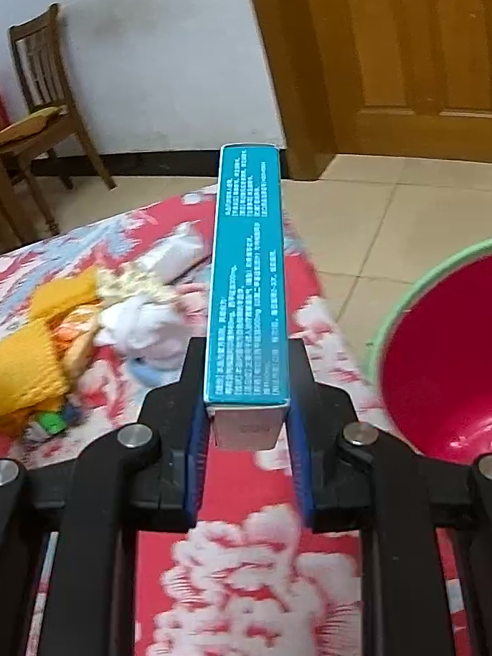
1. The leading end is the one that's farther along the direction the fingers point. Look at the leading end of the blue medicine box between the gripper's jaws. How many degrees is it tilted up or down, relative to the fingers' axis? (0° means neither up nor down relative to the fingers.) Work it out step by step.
Ends: upper (249, 145); lower (249, 449)
Axis, lower to upper (right, down, forward): x=0.00, y=-0.89, z=0.45
Fingers: x=0.00, y=-0.45, z=0.90
Result: up by 37 deg
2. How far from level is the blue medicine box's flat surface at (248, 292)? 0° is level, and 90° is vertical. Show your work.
Normal (right, down, forward): x=0.01, y=-0.45, z=-0.89
Up: x=-0.23, y=-0.68, z=-0.70
Result: 22 deg
